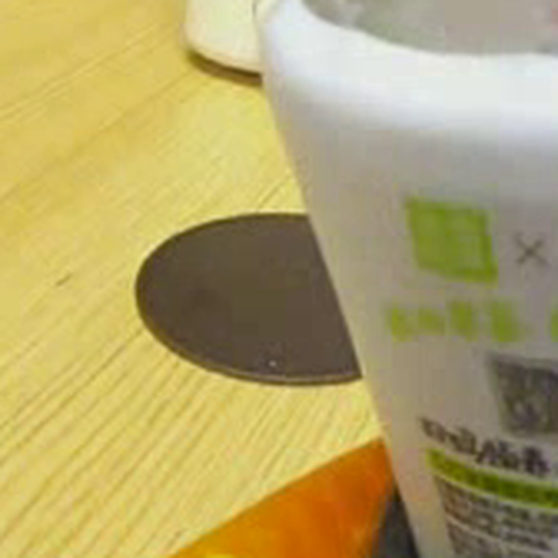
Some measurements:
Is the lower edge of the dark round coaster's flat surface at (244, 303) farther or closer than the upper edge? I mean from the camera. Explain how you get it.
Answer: Normal (right, down, forward): [0.08, -0.79, -0.61]
Result: closer
